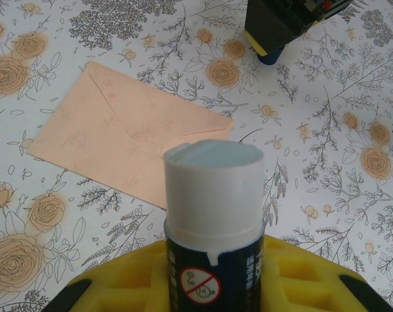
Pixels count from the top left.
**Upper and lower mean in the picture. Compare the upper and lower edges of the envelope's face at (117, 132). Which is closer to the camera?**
The lower edge.

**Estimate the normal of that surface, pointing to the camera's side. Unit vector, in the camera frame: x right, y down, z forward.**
[0.13, -0.34, -0.93]

